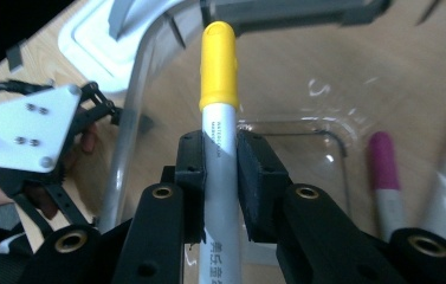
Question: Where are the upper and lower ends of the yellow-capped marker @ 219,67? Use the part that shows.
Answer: 219,21 and 220,110

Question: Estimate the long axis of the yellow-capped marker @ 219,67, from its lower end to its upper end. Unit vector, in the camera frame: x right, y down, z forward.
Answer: (-0.01, -0.95, 0.31)

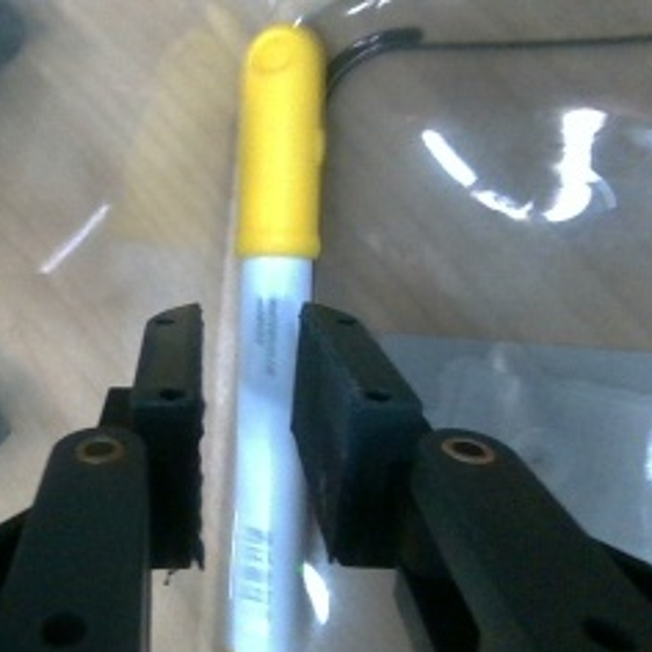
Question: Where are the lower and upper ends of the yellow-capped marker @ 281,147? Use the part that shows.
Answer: 275,256 and 288,26

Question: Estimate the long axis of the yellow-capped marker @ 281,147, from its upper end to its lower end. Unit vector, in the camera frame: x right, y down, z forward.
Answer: (-0.07, 1.00, 0.05)

